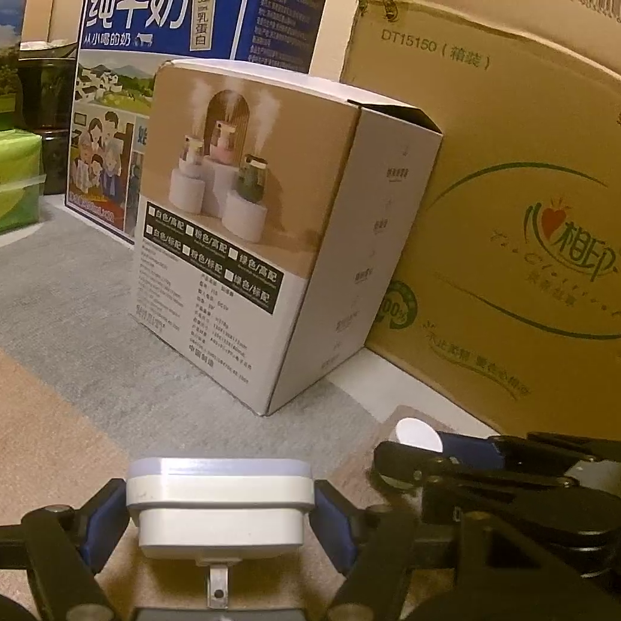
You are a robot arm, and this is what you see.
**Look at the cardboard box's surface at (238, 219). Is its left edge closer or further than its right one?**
further

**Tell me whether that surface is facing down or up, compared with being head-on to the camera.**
down

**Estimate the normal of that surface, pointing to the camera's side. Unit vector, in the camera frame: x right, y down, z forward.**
(-0.52, 0.27, -0.81)

